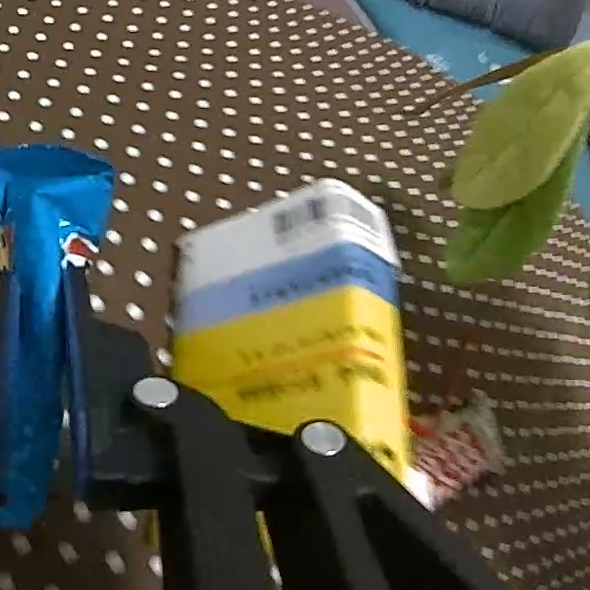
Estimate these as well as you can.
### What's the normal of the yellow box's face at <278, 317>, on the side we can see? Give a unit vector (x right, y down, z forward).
[-0.44, -0.39, -0.81]

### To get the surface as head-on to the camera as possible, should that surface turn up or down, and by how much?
Turn it down by 24°

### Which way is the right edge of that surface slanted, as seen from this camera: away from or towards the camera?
Towards the camera

